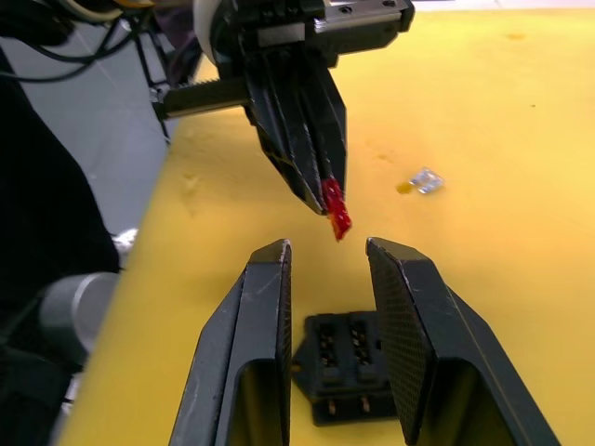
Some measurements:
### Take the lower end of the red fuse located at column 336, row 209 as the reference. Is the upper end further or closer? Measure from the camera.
further

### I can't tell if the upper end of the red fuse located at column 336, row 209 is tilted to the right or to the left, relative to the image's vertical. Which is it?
left

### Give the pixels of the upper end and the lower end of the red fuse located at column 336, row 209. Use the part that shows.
column 328, row 178 and column 344, row 239

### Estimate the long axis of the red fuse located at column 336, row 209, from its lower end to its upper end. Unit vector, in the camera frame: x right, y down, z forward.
[-0.20, -0.91, 0.37]

